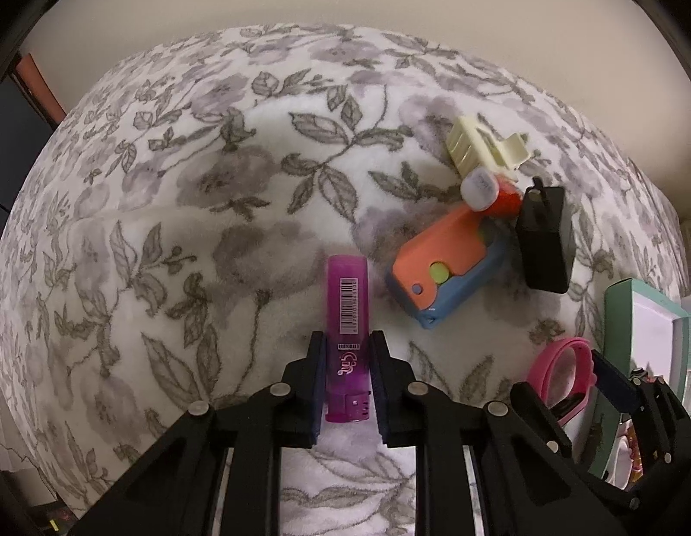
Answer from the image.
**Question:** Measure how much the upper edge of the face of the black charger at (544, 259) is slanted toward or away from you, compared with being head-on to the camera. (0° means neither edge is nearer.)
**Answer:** 48 degrees toward

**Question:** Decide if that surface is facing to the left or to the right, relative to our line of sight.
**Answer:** left

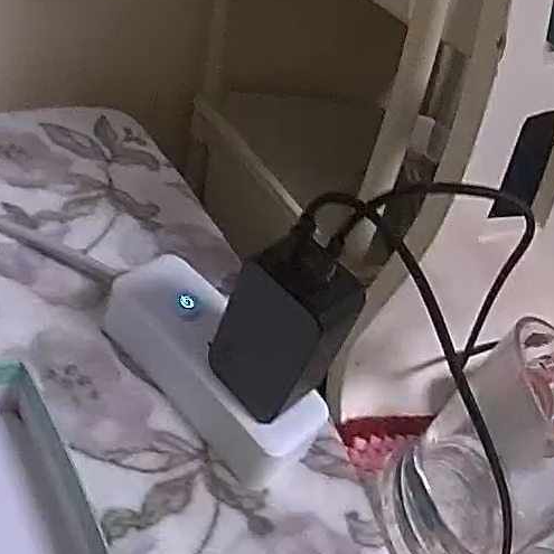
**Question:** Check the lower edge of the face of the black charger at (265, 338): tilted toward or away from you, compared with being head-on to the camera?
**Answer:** away

